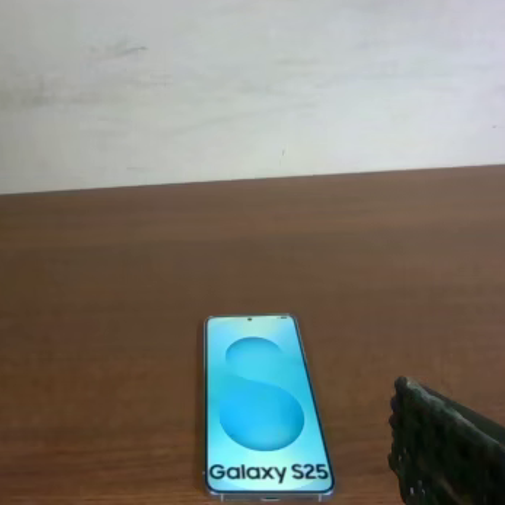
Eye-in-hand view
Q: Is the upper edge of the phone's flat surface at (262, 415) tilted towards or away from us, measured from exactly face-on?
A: Away from us
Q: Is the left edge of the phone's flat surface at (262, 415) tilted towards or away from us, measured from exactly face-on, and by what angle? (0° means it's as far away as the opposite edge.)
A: Towards us by 3°
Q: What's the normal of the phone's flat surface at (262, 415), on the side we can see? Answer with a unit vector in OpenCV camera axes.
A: [0.01, -0.85, -0.52]
